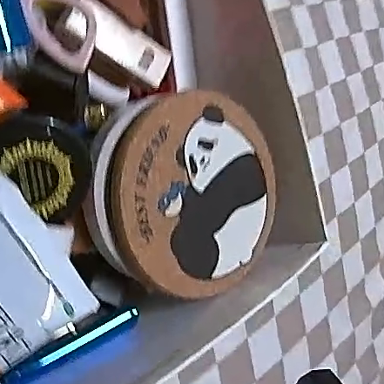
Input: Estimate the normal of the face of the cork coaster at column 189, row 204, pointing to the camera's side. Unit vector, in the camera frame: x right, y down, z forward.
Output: (0.64, 0.02, -0.77)
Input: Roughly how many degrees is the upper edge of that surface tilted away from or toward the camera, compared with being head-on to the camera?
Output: 3° toward
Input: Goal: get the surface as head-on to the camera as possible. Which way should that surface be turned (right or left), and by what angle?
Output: turn it 39° left
